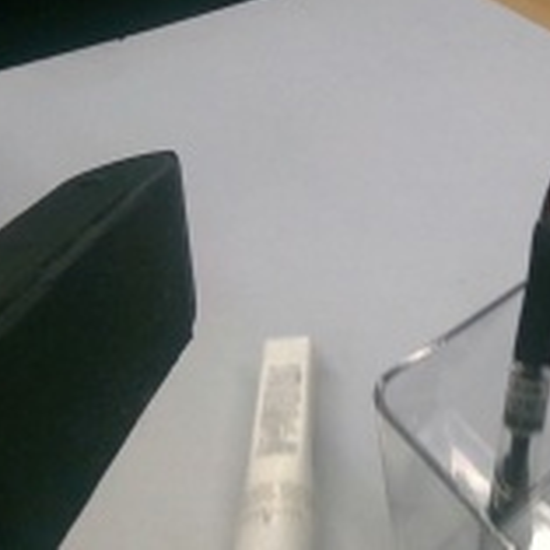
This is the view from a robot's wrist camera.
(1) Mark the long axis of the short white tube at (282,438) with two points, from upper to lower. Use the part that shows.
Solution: (290,337) and (274,549)
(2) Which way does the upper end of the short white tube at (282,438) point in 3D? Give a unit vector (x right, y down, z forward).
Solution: (0.06, -0.68, 0.73)
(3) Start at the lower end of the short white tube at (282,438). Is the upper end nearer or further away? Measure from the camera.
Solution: further away
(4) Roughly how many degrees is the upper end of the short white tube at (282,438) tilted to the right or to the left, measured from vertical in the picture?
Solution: to the right by 4 degrees
